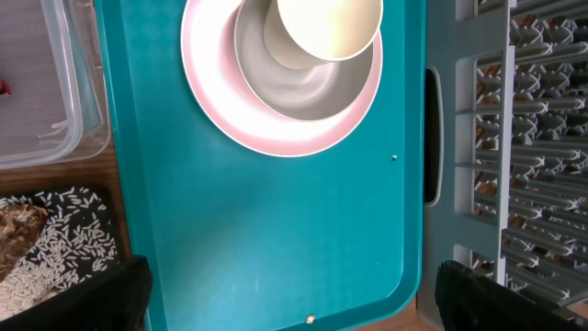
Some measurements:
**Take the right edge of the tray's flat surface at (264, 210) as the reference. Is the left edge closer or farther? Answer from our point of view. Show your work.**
Normal (right, down, forward): (0.31, 0.14, -0.94)
Result: Closer

